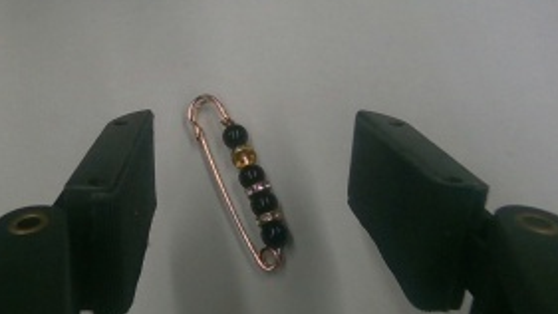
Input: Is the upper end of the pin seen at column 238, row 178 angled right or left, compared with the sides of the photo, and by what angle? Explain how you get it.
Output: Ends: upper column 200, row 95; lower column 279, row 267
Result: 25 deg left
